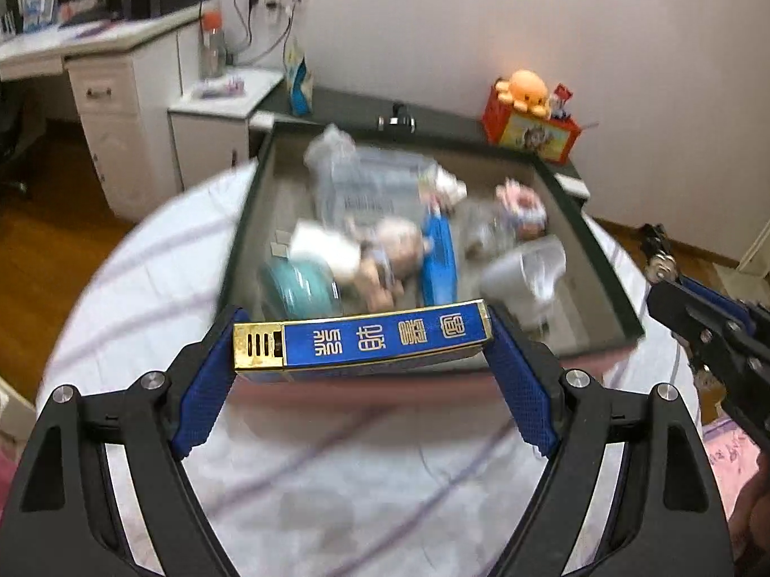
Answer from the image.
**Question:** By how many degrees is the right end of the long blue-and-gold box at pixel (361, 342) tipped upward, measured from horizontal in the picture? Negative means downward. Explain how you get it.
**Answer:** Ends: right (491, 320); left (230, 352)
Result: 7

